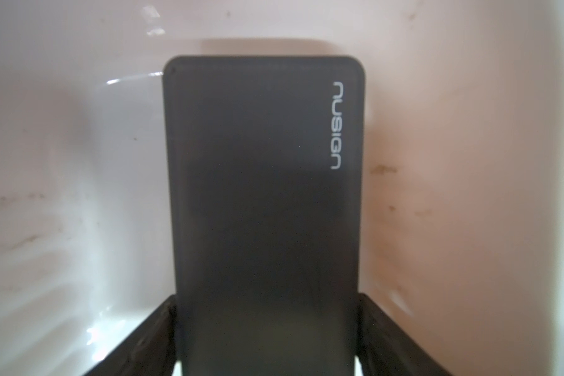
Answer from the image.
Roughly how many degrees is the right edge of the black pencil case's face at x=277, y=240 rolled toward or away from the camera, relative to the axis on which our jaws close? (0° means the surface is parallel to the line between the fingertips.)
2° away.

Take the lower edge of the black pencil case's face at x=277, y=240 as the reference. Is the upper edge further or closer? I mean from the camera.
Closer.

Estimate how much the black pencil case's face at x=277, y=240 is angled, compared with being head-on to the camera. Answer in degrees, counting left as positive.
-5

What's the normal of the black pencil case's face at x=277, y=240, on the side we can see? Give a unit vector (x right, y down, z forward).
[0.11, 0.10, -0.99]

